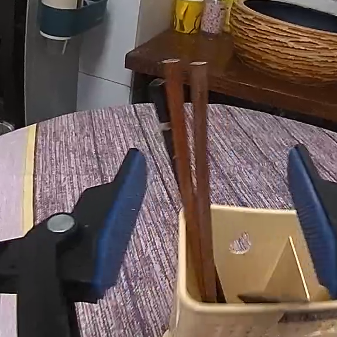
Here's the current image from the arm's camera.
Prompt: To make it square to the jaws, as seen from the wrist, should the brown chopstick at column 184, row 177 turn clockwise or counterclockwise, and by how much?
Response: Turn it 5 degrees clockwise

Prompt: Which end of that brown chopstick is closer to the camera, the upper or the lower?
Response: The upper end

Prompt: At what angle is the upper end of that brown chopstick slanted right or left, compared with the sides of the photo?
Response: 7 degrees left

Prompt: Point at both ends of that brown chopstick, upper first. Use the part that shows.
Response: column 171, row 59 and column 202, row 295

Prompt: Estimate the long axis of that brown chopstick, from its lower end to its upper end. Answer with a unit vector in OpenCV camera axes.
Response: x=-0.12, y=-0.90, z=-0.41

